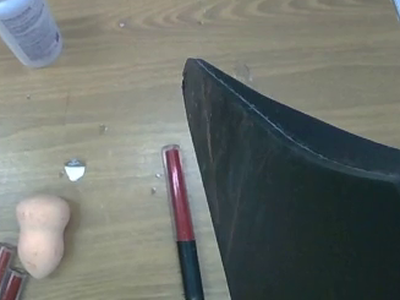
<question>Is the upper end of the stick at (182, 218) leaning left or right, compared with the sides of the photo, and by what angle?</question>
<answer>10 degrees left</answer>
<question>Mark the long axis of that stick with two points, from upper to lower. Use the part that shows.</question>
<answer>(169, 145) and (196, 299)</answer>
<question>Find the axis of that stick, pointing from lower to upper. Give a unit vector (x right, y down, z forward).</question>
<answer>[-0.16, -0.97, 0.16]</answer>
